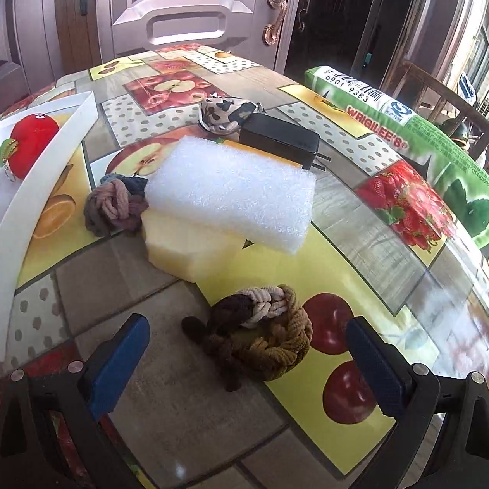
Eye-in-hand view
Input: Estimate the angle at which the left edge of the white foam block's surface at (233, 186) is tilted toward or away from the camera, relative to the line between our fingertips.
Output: Toward the camera by 7°
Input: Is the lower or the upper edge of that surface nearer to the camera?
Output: The lower edge
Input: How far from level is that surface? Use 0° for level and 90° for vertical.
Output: 9°
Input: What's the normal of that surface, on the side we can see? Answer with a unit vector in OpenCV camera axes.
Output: (0.12, -0.39, -0.91)
